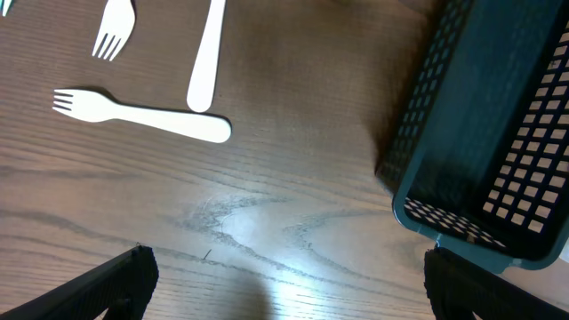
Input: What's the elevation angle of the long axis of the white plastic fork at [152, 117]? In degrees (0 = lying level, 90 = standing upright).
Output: 1 degree.
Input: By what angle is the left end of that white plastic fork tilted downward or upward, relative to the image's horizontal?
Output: 10 degrees up.
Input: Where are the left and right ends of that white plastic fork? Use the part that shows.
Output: [53, 101] and [231, 131]
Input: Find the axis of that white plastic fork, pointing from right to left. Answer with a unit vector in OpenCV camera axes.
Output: (-0.98, -0.16, -0.07)
